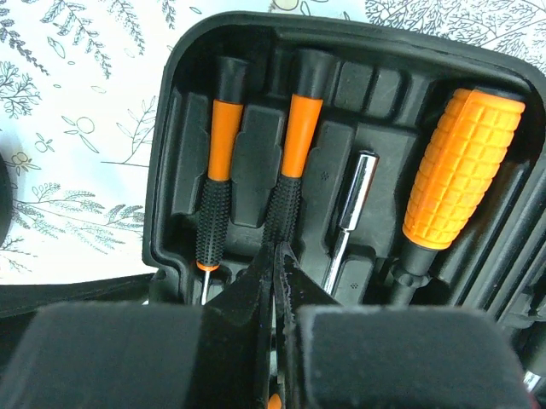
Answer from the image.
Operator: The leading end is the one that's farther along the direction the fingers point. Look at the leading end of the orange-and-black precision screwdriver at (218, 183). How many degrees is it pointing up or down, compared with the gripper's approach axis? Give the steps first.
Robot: Ends: upper (233, 58); lower (203, 303)
Axis, lower to upper (right, down, forward): [0.18, -0.90, -0.40]
Fingers: [0.01, -0.76, 0.65]
Result: 64 degrees up
